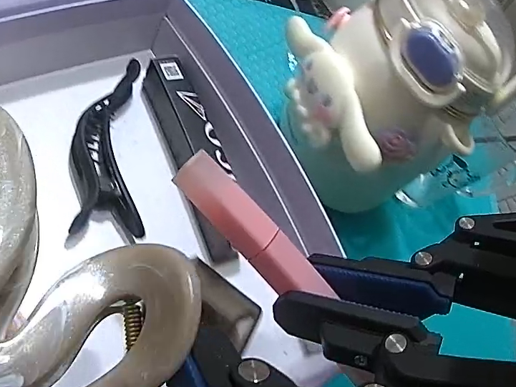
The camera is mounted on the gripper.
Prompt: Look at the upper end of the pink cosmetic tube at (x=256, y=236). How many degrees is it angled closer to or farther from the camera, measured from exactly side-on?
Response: Closer by 8 degrees.

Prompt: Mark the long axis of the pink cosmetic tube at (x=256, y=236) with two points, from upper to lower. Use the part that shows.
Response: (x=183, y=165) and (x=325, y=309)

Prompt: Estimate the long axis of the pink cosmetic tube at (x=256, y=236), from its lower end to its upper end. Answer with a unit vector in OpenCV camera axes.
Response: [-0.73, -0.68, -0.07]

